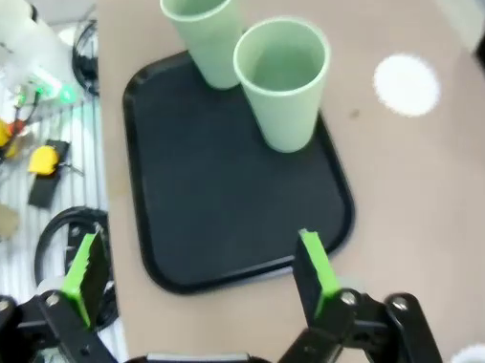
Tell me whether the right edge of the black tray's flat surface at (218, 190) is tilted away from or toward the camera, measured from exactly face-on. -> Toward the camera.
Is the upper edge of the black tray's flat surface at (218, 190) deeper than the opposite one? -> Yes.
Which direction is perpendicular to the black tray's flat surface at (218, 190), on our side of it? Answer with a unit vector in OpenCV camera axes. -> x=-0.15, y=-0.29, z=-0.95
